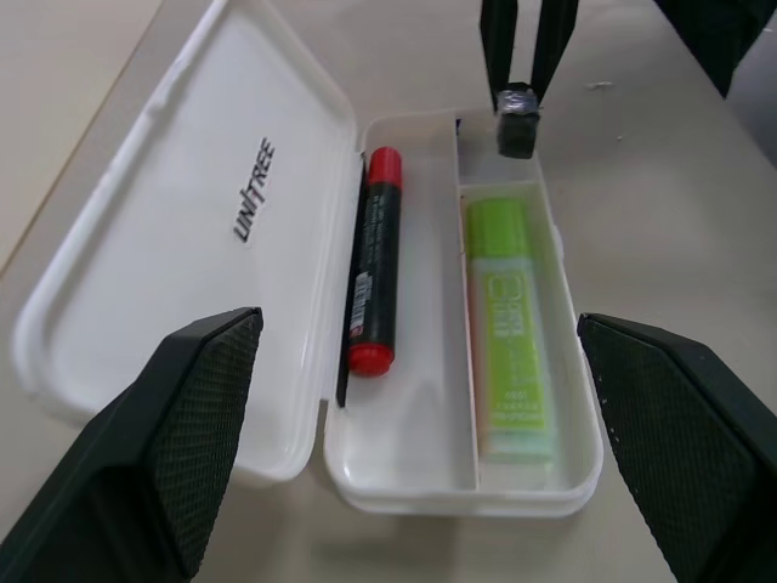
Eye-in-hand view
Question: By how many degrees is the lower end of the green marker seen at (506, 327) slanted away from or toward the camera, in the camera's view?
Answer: Toward the camera by 33°

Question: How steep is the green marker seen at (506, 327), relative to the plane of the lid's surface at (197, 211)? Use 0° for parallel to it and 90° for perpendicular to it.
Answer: 2°

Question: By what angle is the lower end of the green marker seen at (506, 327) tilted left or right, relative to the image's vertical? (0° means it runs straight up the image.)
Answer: Right by 5°

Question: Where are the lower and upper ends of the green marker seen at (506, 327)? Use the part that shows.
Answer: (517, 462) and (494, 198)

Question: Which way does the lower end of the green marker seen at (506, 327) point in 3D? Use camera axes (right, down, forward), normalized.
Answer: [-0.07, 0.82, -0.57]

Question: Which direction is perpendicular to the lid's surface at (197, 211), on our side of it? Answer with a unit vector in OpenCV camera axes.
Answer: [0.87, -0.27, -0.42]

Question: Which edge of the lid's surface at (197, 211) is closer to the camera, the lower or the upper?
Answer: The lower edge

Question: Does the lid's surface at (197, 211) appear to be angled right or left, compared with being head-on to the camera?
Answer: Right

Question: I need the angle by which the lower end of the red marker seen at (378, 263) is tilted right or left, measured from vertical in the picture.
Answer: Left by 5°

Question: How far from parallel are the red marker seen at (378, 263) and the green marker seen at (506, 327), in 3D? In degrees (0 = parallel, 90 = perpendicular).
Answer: 1°

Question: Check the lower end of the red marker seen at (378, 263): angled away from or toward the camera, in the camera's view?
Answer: Toward the camera

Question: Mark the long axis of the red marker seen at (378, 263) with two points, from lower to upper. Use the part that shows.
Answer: (369, 376) and (388, 147)

